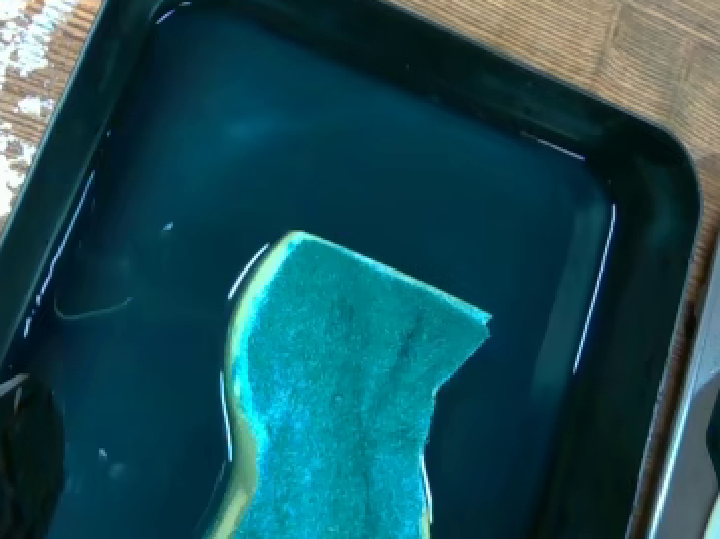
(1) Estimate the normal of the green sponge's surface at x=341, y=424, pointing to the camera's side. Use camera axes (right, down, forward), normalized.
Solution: (0.31, 0.04, -0.95)
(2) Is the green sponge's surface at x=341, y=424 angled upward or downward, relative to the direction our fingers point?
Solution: up
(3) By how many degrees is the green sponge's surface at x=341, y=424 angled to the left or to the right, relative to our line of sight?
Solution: 17 deg right
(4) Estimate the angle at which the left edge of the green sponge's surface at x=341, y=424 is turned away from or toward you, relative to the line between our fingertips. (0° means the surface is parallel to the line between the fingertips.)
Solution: 20 deg toward
